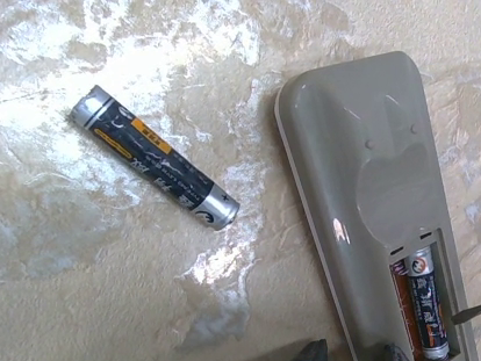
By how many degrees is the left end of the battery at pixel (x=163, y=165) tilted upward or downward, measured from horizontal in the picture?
39° upward
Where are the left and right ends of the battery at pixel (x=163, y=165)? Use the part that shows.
(x=81, y=98) and (x=232, y=222)
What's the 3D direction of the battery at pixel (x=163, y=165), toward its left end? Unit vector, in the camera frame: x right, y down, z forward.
x=-0.71, y=-0.65, z=-0.25
